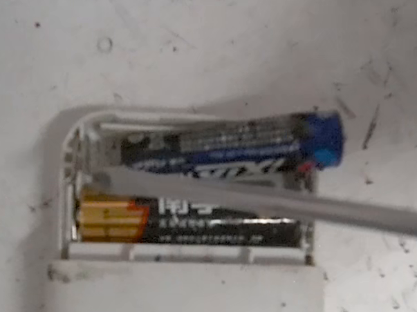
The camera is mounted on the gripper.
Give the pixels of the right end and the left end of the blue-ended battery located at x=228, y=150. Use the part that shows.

x=343, y=144 and x=119, y=156

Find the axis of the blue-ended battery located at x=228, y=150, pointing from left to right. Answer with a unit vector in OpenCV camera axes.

[1.00, -0.04, -0.03]

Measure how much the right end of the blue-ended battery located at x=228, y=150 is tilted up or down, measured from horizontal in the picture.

up by 3°

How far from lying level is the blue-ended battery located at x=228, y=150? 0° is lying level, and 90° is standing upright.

15°

